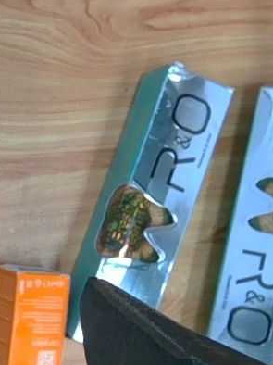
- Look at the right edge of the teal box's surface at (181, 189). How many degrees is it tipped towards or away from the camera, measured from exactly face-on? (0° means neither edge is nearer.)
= Away by 29°
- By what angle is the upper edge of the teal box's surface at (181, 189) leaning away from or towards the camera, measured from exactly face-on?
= Away by 2°
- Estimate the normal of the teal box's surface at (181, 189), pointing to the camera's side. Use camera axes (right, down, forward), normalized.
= x=0.42, y=-0.04, z=-0.91
